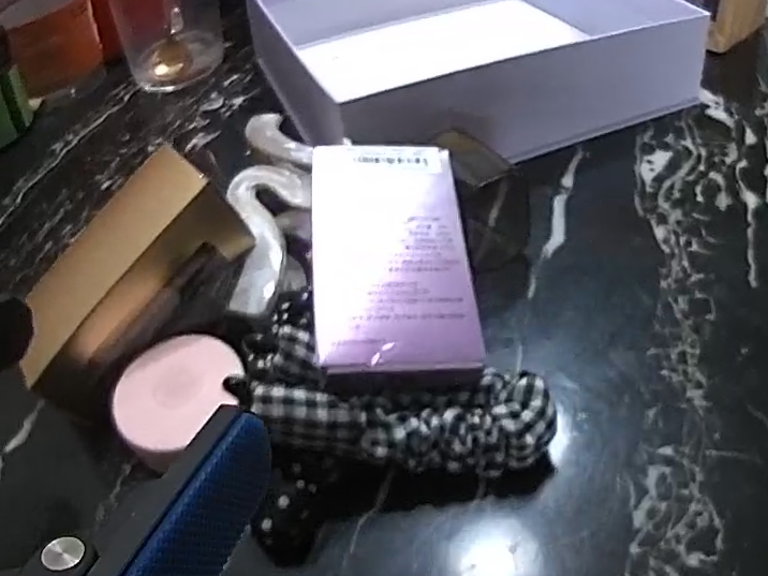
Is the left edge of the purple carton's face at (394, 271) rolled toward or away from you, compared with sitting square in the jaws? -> toward
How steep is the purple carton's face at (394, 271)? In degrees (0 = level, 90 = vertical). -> 17°
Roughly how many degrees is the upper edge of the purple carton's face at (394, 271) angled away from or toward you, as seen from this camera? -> away by 36°
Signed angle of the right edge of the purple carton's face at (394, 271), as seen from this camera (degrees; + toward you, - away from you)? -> -7
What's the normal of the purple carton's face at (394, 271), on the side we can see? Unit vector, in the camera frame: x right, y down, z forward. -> x=0.08, y=-0.56, z=-0.82
